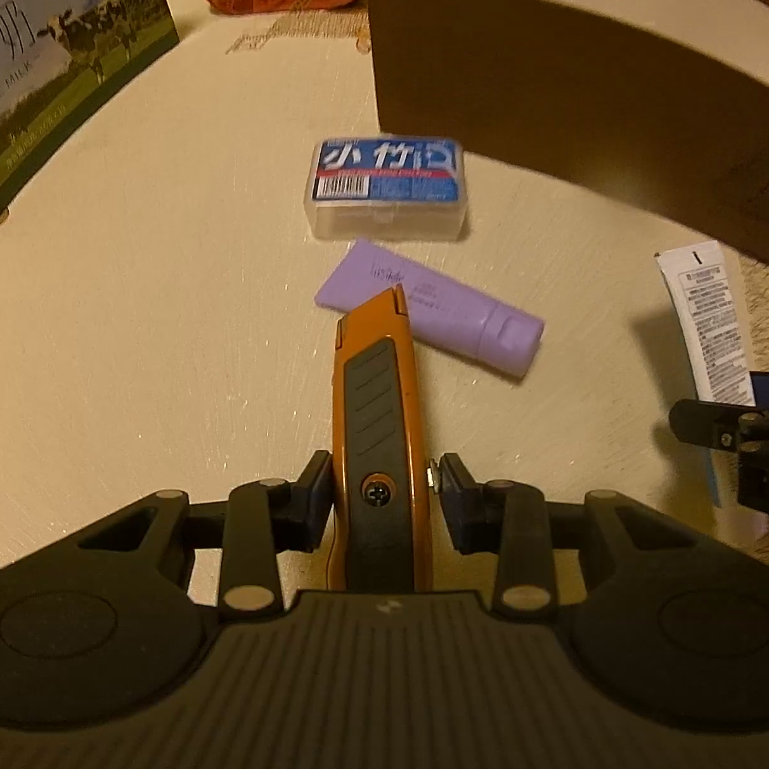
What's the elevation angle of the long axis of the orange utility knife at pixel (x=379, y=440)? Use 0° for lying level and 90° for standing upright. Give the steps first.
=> Ends: upper (x=372, y=286); lower (x=386, y=593)
Axis, lower to upper (right, down, forward): x=-0.05, y=-0.92, z=0.40
Up: x=-0.05, y=-0.34, z=-0.94
Result: 4 deg
